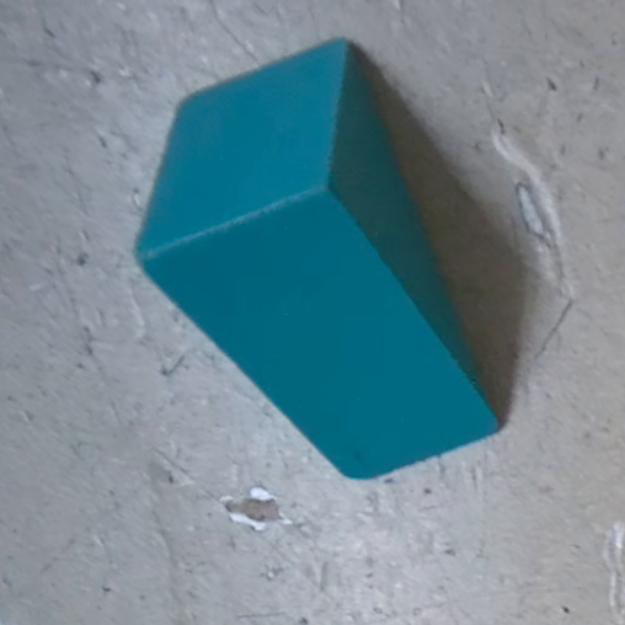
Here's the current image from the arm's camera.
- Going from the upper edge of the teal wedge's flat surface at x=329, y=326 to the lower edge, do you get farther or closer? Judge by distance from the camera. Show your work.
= Normal (right, down, forward): [-0.18, 0.53, -0.83]
Result: Farther
